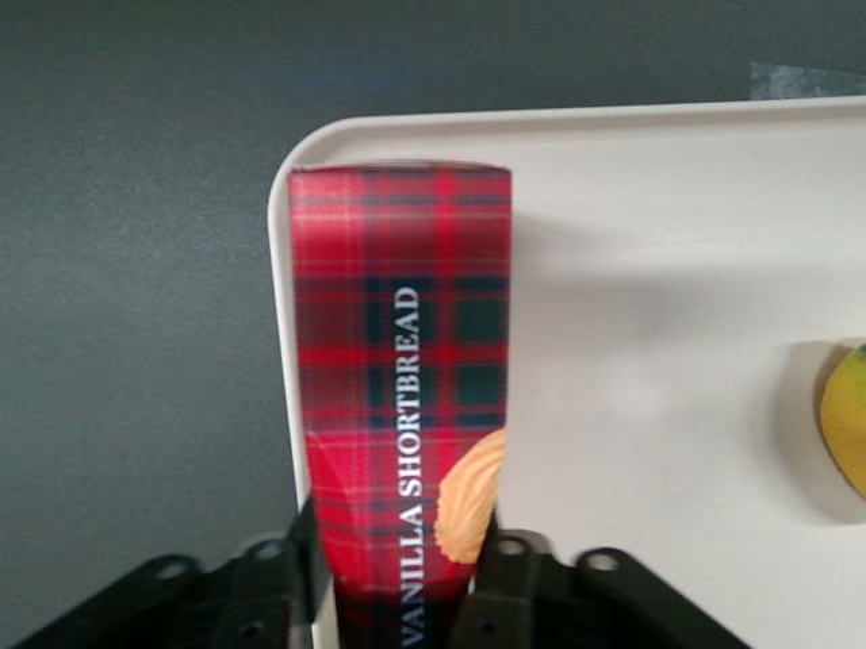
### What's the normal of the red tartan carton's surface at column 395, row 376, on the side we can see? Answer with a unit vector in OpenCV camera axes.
[0.12, 0.17, -0.98]

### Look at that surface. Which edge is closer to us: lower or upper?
upper

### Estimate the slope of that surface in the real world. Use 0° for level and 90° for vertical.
5°

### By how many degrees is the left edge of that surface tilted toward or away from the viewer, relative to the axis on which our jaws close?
toward by 7°

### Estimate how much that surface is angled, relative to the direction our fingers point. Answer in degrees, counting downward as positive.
1

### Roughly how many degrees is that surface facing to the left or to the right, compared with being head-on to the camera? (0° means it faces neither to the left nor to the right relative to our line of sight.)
right by 3°

